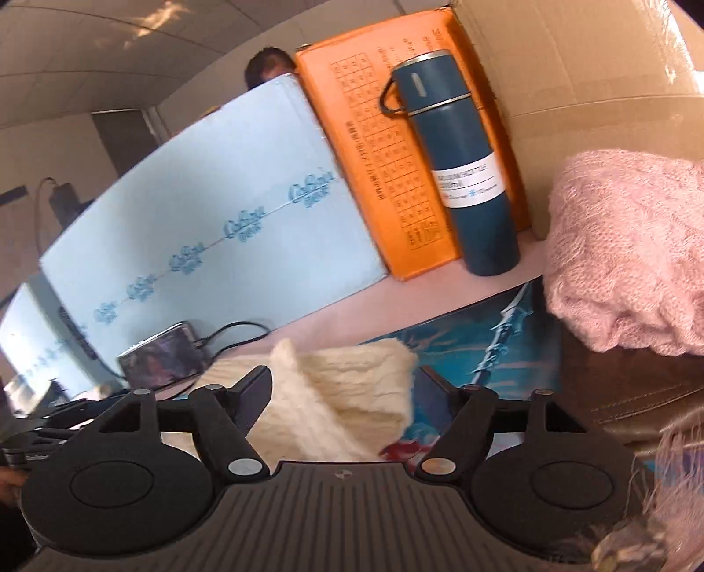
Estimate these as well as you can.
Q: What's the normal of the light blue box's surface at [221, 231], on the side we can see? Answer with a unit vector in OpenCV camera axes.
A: (0.10, 0.37, -0.92)
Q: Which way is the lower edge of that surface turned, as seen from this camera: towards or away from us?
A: Away
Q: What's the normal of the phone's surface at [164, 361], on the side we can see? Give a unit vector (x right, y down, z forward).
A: (-0.06, 0.09, -0.99)
